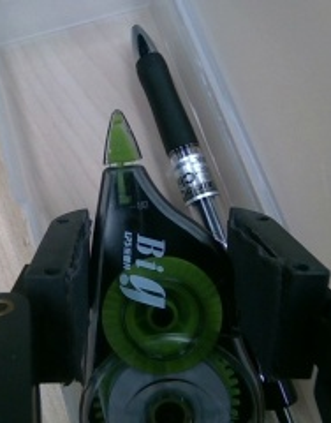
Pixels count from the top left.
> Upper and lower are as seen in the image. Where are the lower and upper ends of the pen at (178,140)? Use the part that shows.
(220,247) and (133,25)
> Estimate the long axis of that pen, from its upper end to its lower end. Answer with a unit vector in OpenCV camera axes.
(0.33, 0.92, -0.24)
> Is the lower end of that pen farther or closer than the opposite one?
Closer
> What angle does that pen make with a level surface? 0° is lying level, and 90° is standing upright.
2°
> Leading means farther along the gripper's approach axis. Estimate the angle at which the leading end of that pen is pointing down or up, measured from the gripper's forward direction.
Up by 56°
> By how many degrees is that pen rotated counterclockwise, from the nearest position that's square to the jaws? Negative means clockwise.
21
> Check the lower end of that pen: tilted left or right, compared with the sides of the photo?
Right
